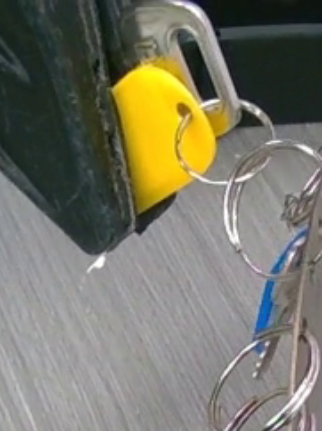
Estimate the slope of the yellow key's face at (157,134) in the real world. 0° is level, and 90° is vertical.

77°.

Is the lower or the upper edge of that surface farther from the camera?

Lower.

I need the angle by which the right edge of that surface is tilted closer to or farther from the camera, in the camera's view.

Closer by 38°.

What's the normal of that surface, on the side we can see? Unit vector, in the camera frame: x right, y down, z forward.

x=-0.55, y=0.48, z=-0.68

